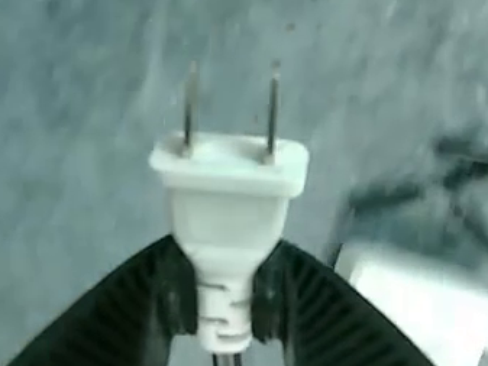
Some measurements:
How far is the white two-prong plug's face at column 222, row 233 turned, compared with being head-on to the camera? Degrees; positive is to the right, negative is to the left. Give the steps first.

Normal (right, down, forward): x=-0.15, y=0.47, z=-0.87
Result: -12

